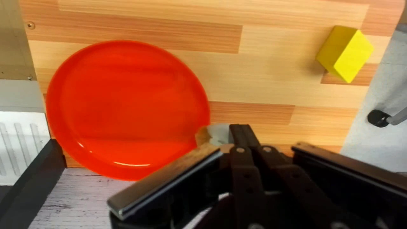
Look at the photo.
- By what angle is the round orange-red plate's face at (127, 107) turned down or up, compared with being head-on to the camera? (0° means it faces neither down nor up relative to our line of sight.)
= 25 deg down.
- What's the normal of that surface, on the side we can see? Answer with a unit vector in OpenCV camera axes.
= x=0.05, y=0.44, z=-0.90
